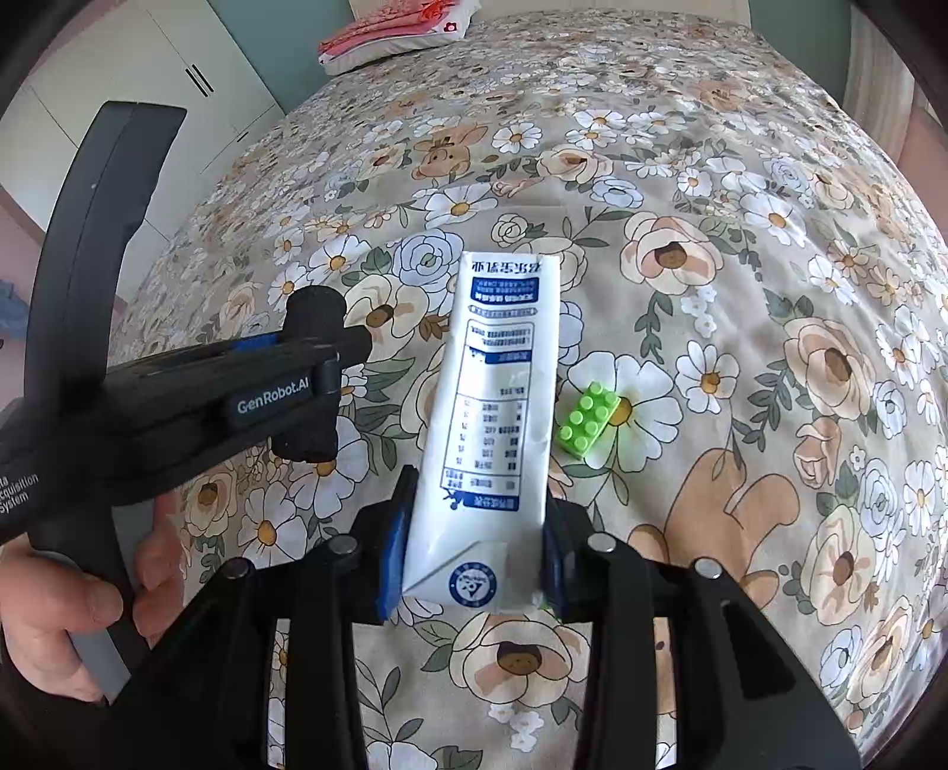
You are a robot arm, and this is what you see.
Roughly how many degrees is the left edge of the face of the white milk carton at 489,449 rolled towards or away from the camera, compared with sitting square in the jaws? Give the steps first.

Normal (right, down, forward): [-0.11, -0.44, -0.89]
Line between the fingertips: [1.00, 0.00, 0.01]
Result: 7 deg away

